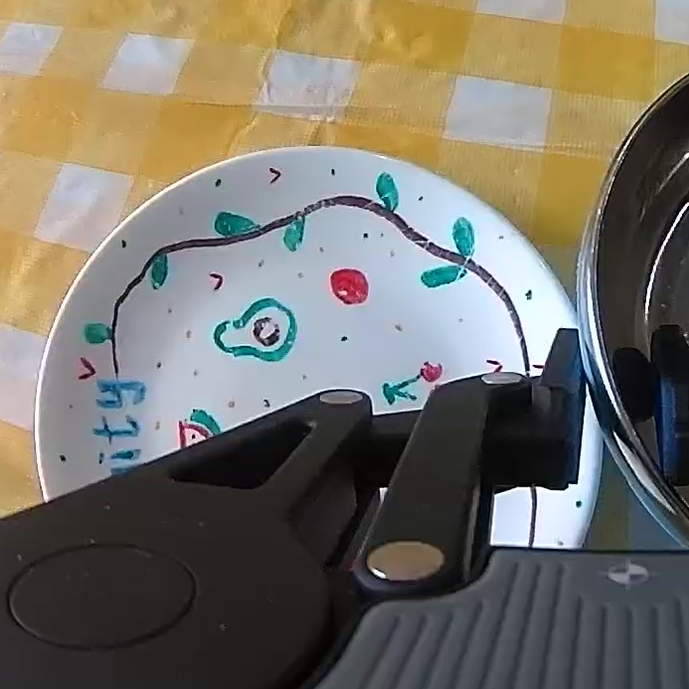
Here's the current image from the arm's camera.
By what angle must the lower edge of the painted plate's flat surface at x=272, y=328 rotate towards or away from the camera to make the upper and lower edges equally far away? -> Turn it away from the camera by 20°
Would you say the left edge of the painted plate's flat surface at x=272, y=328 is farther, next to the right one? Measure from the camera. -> Yes
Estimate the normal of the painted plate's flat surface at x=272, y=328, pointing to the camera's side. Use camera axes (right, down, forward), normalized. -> x=-0.16, y=-0.31, z=-0.94
